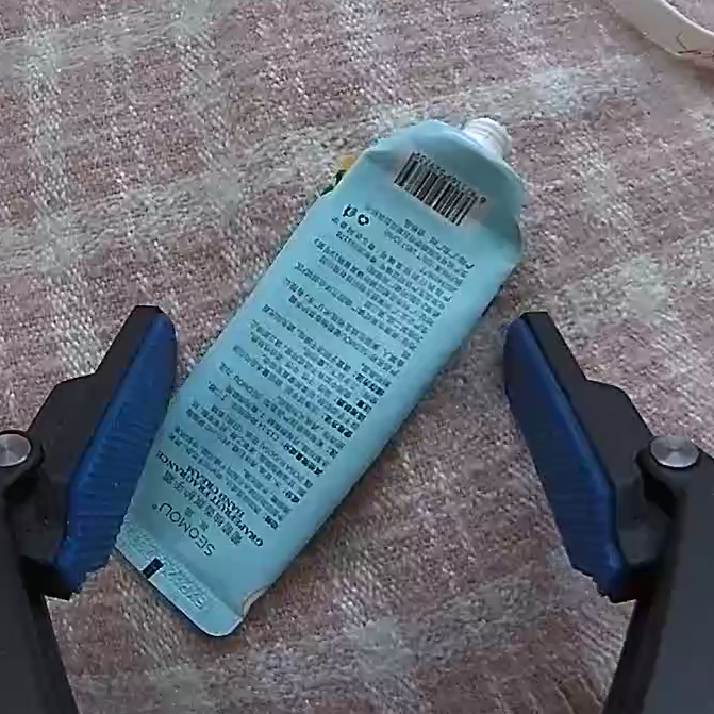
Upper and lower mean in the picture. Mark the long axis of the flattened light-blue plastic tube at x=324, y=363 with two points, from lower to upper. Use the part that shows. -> x=149, y=596 and x=489, y=118
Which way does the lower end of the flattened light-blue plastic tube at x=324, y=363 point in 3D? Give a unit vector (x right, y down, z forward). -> x=-0.57, y=0.82, z=0.07
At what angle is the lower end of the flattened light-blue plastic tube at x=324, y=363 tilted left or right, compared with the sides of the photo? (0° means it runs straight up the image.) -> Left by 35°
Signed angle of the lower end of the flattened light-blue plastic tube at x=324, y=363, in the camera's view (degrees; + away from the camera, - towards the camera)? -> 7
